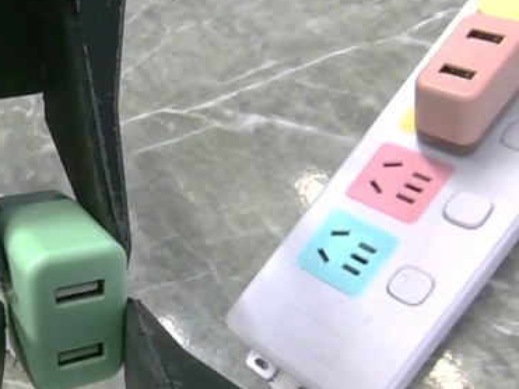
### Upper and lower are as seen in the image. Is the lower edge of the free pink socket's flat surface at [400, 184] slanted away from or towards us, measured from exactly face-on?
Towards.

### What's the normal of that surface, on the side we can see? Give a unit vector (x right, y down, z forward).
x=-0.24, y=-0.47, z=-0.85

